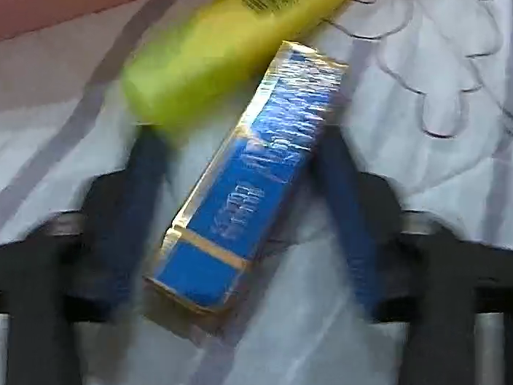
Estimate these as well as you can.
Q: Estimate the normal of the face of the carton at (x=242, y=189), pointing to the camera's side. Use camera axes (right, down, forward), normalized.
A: x=0.15, y=-0.23, z=-0.96
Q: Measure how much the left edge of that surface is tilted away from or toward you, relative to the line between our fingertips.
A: 5° toward
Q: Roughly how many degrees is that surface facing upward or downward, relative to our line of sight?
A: 14° up
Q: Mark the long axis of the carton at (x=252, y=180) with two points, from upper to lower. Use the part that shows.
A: (x=324, y=54) and (x=175, y=301)
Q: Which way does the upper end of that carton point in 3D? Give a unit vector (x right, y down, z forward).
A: x=0.48, y=-0.83, z=0.28
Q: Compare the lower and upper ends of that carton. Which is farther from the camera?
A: upper
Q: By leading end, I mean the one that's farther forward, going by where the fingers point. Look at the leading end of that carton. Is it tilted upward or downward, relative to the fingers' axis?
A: up
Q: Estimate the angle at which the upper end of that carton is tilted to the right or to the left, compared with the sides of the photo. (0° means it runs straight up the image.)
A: 31° right
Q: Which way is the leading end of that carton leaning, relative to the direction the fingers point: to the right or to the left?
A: right
